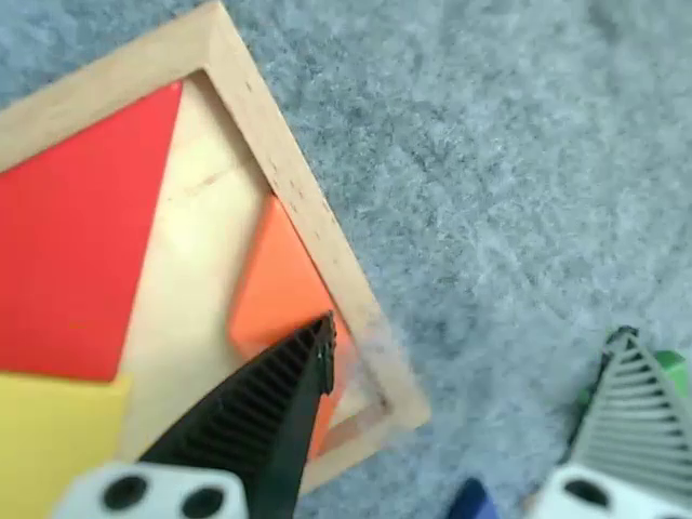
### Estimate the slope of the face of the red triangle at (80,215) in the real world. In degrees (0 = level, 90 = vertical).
3 deg

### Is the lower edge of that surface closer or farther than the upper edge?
farther

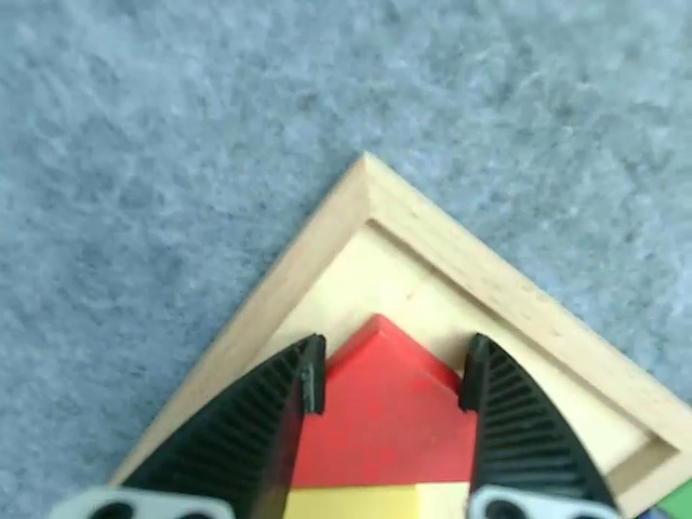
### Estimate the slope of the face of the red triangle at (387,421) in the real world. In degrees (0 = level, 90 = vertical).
6 deg

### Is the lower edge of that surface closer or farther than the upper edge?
farther

